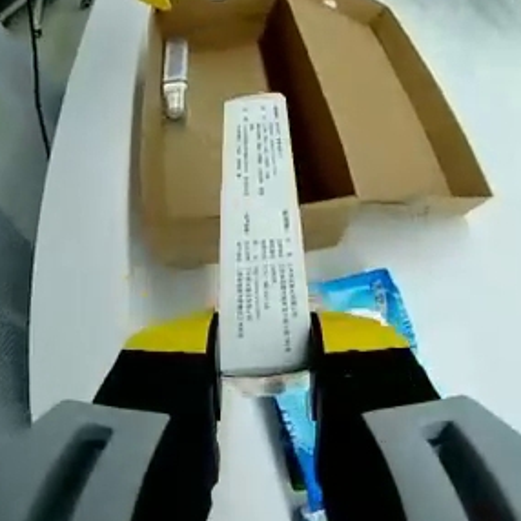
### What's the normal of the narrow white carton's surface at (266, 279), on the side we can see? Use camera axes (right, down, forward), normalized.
(-0.09, -0.37, -0.93)

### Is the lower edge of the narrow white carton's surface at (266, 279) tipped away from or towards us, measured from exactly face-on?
towards us

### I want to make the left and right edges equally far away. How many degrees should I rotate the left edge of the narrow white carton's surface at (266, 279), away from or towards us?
turn it towards us by 4°

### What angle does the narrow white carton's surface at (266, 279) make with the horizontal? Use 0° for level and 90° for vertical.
6°

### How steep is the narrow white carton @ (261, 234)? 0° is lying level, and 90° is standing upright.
1°

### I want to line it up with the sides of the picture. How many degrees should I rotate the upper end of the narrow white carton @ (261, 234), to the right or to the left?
turn it to the right by 2°

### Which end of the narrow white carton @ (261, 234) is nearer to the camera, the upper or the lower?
the lower end

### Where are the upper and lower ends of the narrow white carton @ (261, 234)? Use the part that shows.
(256, 94) and (266, 374)

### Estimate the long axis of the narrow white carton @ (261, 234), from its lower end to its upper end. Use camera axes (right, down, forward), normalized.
(-0.03, -0.94, 0.35)

